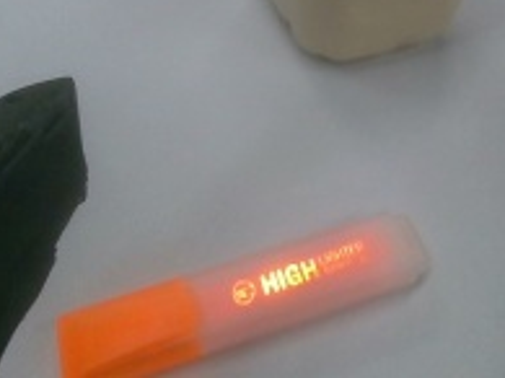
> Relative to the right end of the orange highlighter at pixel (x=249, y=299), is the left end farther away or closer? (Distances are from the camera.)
Closer.
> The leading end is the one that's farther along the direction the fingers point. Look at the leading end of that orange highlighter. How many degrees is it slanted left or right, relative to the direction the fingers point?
Right by 72 degrees.
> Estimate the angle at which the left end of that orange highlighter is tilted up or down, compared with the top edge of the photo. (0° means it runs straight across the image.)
Down by 17 degrees.
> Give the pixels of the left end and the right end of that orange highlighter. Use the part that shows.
(x=60, y=356) and (x=422, y=245)
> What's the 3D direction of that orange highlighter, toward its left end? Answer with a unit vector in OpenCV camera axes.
(-0.95, 0.24, -0.20)
